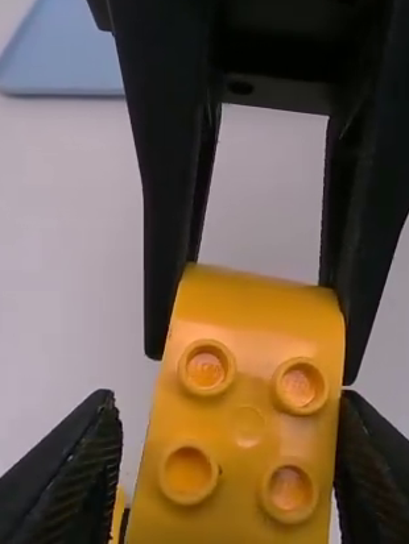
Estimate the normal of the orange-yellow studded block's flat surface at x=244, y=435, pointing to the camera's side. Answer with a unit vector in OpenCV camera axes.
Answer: x=0.01, y=-0.26, z=-0.97
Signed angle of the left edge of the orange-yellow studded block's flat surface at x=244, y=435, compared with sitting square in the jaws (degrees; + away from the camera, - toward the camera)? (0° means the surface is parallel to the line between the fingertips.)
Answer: -2
